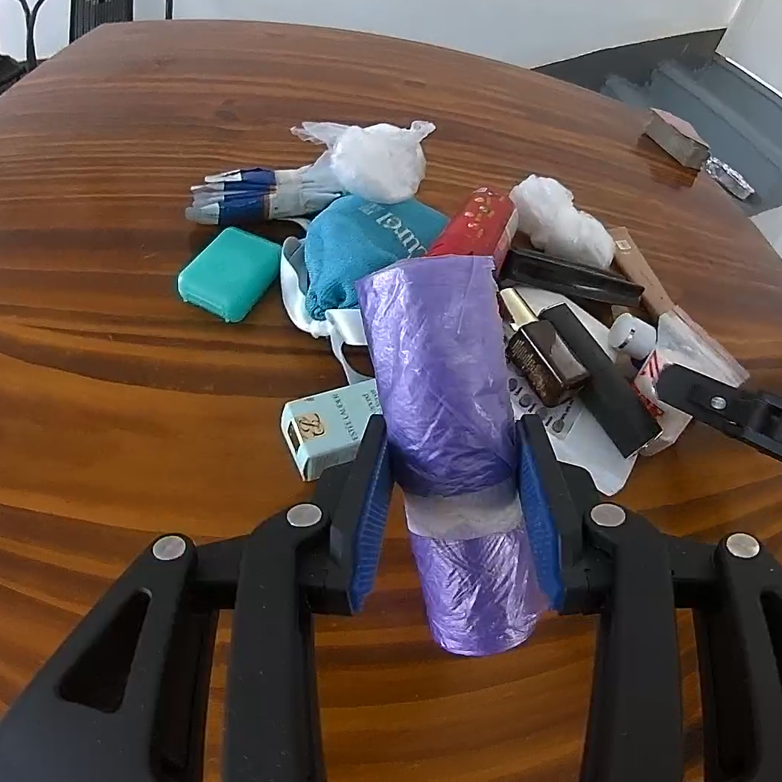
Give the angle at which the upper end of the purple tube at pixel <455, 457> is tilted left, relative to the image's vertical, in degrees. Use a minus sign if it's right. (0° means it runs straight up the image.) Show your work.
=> Ends: upper <425, 257>; lower <487, 654>
Result: 9
